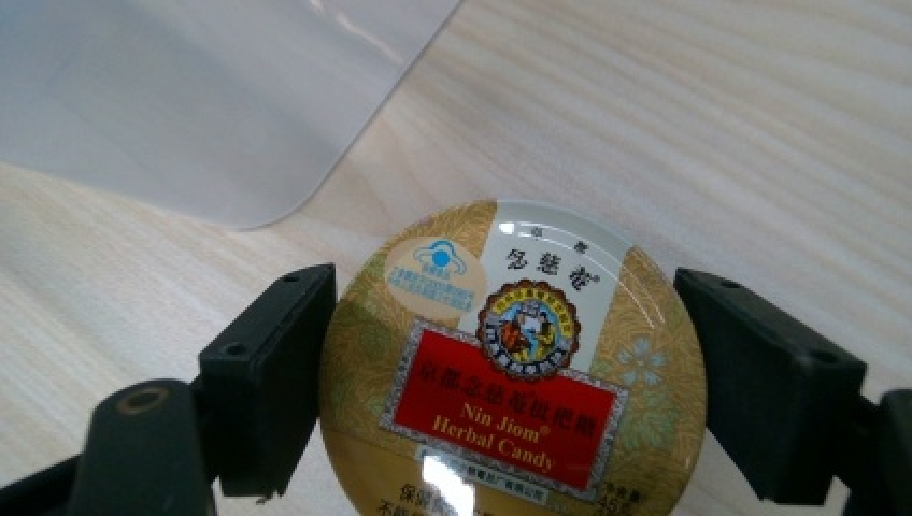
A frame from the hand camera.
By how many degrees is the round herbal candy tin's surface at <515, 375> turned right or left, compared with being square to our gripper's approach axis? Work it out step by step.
Normal (right, down, forward): x=-0.06, y=-0.08, z=-0.99
Fingers: x=-0.01, y=-0.31, z=0.95
Result: 4° left
